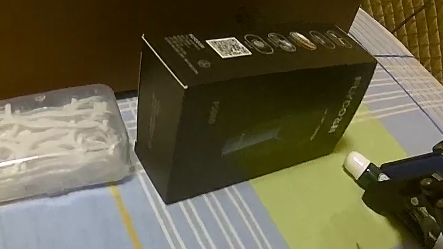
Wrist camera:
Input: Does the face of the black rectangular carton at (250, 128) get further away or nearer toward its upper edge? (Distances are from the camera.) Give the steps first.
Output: Normal (right, down, forward): x=0.49, y=0.63, z=-0.59
Result: nearer
